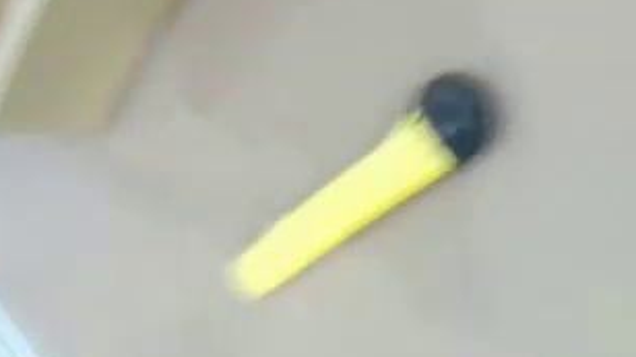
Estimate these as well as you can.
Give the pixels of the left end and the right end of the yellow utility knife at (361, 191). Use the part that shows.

(237, 291) and (491, 100)

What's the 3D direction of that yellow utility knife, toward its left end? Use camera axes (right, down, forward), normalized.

[-0.68, 0.55, 0.48]

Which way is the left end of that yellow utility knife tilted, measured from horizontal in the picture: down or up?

down

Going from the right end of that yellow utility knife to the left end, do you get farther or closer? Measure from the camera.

farther

